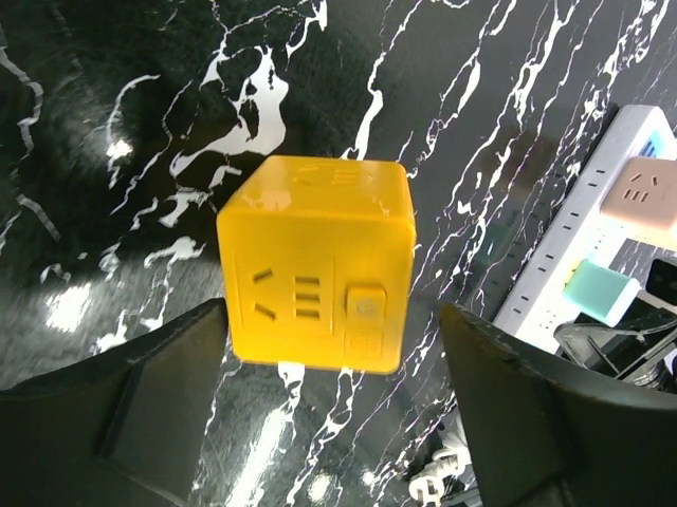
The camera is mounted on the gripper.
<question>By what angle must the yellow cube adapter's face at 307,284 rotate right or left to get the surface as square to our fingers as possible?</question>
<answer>turn it right by 6 degrees</answer>
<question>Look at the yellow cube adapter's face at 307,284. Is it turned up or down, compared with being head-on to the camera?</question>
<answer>down</answer>
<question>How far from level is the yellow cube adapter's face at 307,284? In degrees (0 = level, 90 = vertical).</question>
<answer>42 degrees</answer>
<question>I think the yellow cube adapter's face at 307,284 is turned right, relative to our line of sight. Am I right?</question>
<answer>no</answer>
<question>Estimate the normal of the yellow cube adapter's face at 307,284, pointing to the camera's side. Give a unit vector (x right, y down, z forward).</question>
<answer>x=-0.09, y=0.44, z=-0.90</answer>
